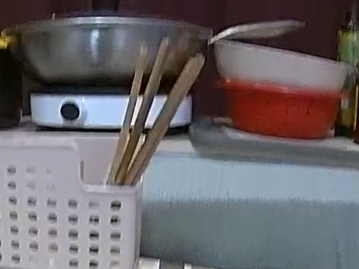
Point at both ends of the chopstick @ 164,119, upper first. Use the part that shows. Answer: 200,53 and 127,185
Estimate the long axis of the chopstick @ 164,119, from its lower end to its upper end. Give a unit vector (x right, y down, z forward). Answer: (0.45, -0.77, -0.45)
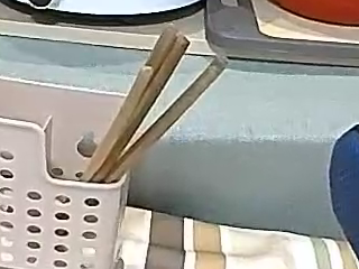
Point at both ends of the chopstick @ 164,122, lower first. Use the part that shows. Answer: 104,182 and 224,60
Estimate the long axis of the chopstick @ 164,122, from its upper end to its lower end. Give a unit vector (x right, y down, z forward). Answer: (-0.54, 0.53, 0.65)
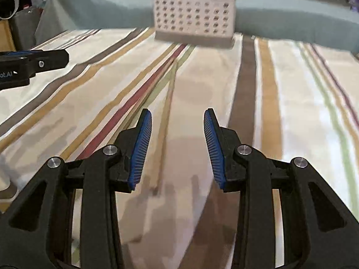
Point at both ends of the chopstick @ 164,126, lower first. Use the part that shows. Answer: 153,191 and 175,60
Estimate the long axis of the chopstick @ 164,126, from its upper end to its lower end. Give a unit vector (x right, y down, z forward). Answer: (-0.06, 0.75, -0.66)
